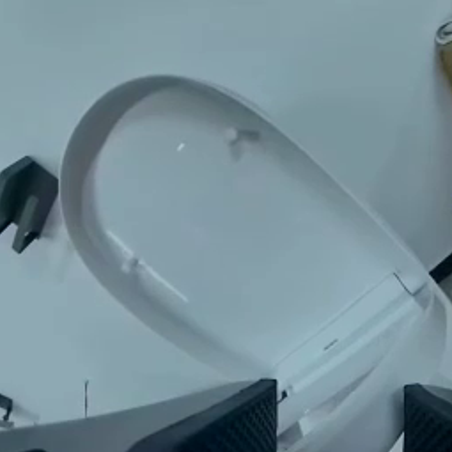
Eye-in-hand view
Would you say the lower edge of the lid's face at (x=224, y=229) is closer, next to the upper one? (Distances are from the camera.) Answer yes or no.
No.
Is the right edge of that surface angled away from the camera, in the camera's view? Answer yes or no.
No.
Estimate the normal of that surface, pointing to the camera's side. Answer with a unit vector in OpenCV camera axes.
x=-0.18, y=0.38, z=-0.91
